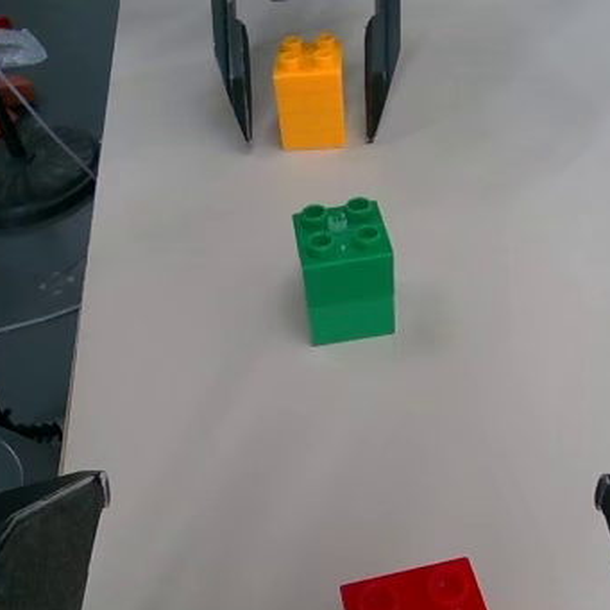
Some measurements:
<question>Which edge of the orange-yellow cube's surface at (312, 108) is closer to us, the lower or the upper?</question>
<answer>Upper.</answer>
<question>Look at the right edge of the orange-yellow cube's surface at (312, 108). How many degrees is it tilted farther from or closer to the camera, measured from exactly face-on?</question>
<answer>Closer by 4°.</answer>
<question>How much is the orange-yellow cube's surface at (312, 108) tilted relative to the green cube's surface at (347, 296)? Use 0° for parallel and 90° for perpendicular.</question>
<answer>12°.</answer>
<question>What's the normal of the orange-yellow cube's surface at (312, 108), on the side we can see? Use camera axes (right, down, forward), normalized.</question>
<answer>(-0.07, 0.69, -0.72)</answer>
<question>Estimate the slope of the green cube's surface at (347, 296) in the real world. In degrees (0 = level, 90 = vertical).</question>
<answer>89°.</answer>
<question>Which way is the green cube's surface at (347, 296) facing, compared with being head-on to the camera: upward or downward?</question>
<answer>Down.</answer>
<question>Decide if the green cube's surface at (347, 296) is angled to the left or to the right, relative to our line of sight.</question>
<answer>Right.</answer>
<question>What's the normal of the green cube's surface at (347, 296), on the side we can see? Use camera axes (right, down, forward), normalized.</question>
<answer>(0.12, 0.64, -0.76)</answer>
